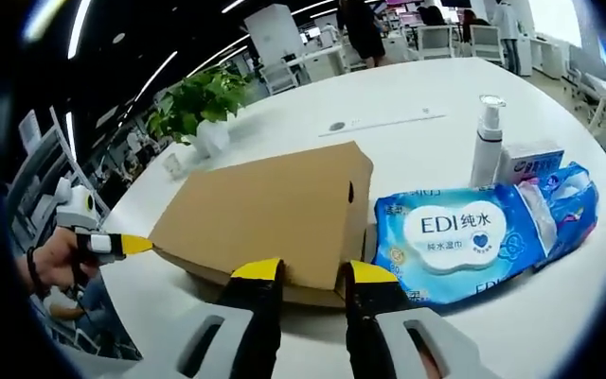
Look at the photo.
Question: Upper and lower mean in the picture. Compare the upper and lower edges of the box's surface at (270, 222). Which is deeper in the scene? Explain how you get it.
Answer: Normal (right, down, forward): (-0.38, -0.66, -0.65)
Result: Upper

